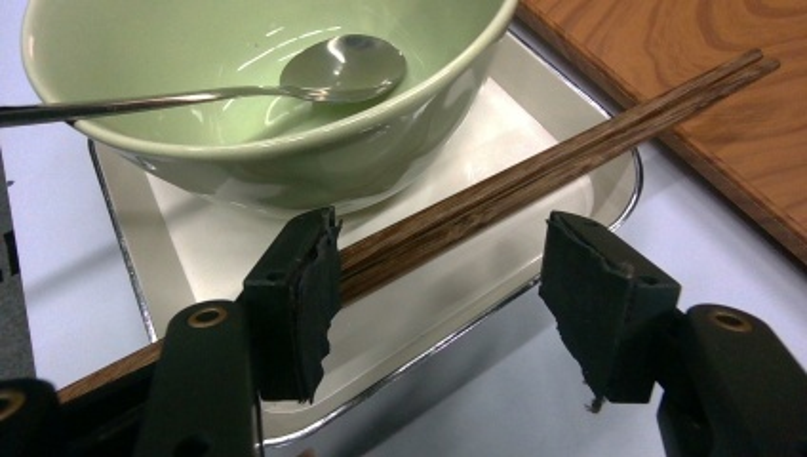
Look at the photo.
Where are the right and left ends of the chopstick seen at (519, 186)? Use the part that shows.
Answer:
(774, 56) and (333, 281)
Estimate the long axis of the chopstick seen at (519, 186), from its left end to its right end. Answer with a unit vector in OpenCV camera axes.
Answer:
(0.88, -0.44, 0.18)
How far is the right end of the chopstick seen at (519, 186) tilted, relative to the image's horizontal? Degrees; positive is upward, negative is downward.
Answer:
27
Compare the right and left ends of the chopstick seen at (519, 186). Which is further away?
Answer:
the right end
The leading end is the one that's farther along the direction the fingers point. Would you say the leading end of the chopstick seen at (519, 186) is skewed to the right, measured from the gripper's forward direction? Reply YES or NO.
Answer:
YES
